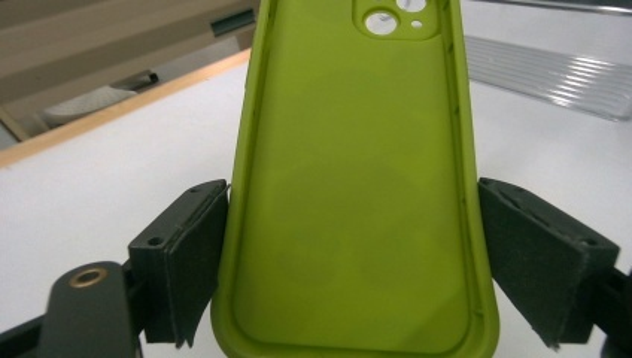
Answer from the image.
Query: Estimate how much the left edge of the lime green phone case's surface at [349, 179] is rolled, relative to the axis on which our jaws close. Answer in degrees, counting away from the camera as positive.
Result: 3
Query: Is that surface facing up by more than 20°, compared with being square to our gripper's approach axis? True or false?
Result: True
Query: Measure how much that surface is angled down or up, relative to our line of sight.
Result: Up by 18°
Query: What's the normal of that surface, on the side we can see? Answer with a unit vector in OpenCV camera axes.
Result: (-0.06, -0.32, -0.95)
